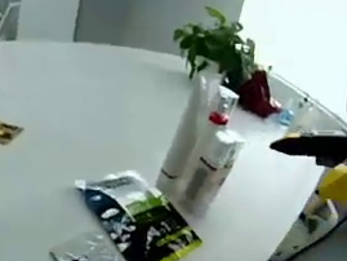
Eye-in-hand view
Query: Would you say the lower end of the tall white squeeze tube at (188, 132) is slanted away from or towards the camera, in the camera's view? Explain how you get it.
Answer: Ends: lower (162, 192); upper (210, 71)
Axis, upper to lower (right, down, forward): x=-0.35, y=0.86, z=0.36
Result: Away from the camera.
